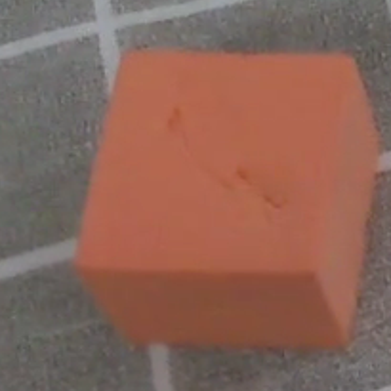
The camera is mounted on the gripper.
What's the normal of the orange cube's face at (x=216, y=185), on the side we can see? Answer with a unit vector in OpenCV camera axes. [-0.20, -0.40, -0.89]
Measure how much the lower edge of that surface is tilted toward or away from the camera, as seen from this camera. Toward the camera by 24°.
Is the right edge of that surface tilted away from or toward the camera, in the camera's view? Toward the camera.
